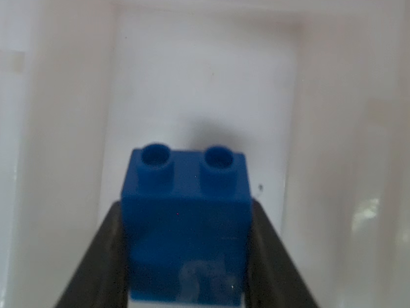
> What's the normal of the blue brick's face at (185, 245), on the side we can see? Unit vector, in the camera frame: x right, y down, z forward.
[-0.01, 0.48, -0.87]
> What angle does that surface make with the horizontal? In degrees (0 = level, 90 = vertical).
12°.
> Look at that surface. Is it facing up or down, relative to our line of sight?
Down.
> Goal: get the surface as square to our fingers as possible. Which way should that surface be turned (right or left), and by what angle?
Turn it 4° right.
